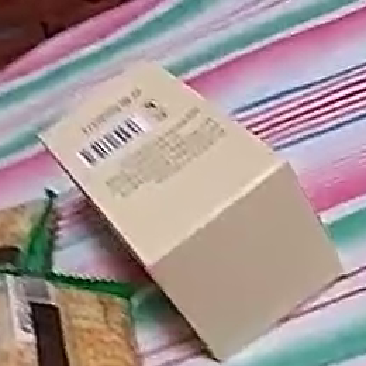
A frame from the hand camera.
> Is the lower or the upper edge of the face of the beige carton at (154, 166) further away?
The upper edge.
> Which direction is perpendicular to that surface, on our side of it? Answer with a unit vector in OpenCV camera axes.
(-0.42, -0.67, -0.61)
